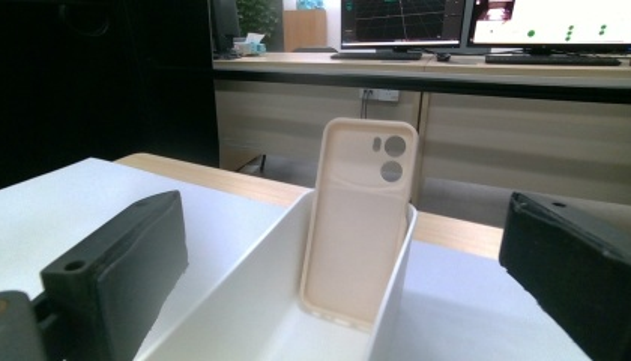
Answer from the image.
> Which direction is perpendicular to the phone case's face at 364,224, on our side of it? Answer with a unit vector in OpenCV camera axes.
(-0.30, -0.04, -0.95)
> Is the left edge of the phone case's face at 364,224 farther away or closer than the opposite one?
Farther away
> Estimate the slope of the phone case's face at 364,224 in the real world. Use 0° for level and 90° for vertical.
60°
